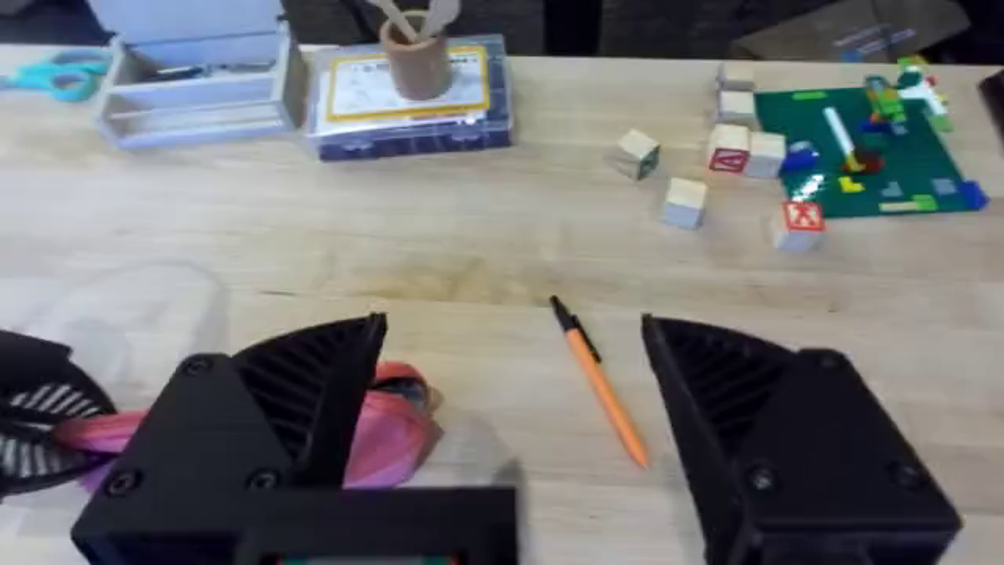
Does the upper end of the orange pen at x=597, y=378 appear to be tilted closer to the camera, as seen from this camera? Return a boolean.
false
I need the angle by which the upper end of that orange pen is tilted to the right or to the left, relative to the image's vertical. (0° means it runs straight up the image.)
28° to the left
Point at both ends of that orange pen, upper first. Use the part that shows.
x=554, y=295 and x=644, y=467
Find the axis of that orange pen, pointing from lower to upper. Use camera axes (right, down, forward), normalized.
[-0.37, -0.79, 0.49]
